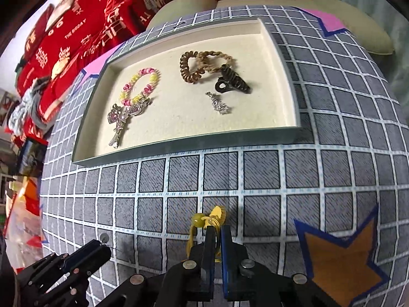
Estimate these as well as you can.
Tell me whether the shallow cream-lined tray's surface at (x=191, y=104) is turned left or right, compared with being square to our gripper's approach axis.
left

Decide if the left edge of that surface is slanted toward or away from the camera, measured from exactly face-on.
away

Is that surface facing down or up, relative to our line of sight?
up

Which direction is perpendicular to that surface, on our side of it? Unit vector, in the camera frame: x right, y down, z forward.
(-0.28, -0.33, -0.90)

